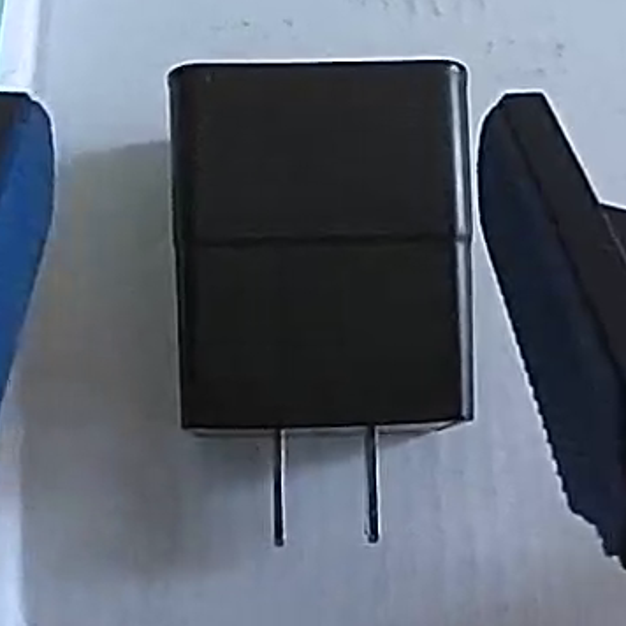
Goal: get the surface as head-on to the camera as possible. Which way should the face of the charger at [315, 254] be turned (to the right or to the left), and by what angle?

Turn it left by 3 deg.

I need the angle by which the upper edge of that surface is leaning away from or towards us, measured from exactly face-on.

Away by 10 deg.

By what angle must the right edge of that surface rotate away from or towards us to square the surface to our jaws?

Turn it away from us by 1 deg.

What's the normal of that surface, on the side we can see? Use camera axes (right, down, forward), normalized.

(0.04, -0.11, -0.99)

